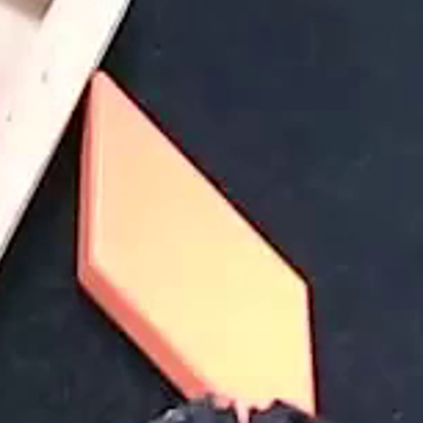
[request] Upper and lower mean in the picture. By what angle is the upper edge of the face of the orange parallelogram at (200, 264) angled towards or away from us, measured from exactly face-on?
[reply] 33 degrees away from us
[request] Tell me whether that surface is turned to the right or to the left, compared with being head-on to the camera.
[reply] to the right
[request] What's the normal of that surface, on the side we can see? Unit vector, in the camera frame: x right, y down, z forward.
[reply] (0.43, -0.52, -0.74)
